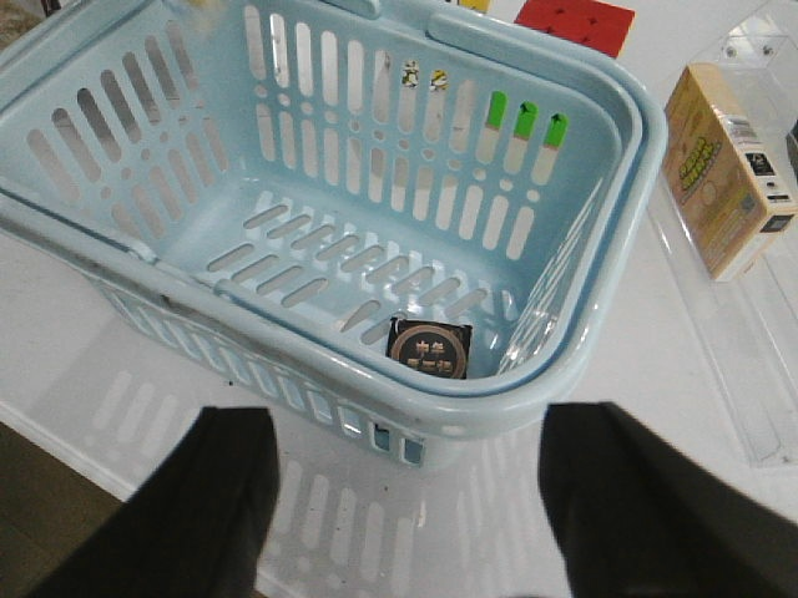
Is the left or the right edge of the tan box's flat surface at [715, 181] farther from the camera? the left edge
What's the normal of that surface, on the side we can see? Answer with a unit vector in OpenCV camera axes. [-0.99, 0.05, -0.11]
